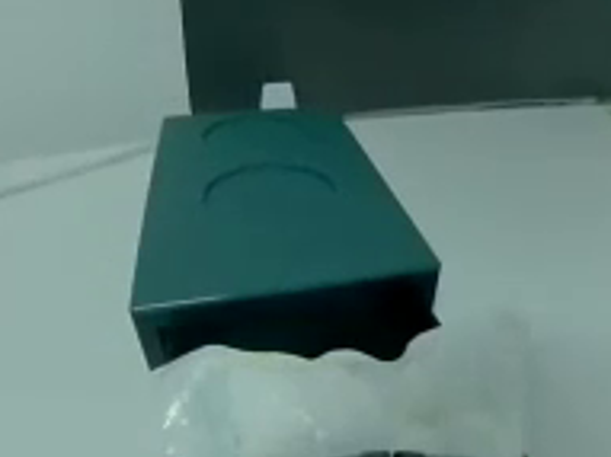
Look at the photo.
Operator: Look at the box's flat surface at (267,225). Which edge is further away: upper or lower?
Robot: Upper
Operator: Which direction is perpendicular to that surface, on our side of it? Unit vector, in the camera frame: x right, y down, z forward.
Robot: [-0.02, -0.83, -0.56]
